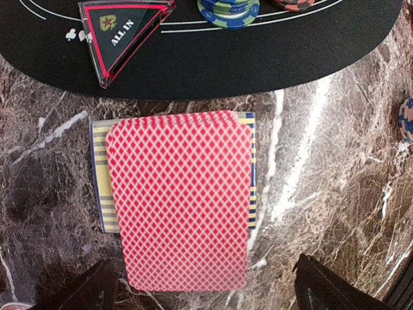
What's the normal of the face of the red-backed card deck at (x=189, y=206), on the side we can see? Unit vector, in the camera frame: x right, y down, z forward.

(0.02, 0.11, -0.99)

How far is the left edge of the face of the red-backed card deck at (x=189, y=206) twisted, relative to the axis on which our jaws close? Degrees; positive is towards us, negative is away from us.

0

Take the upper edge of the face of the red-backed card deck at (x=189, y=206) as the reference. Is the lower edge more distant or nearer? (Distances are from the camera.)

more distant

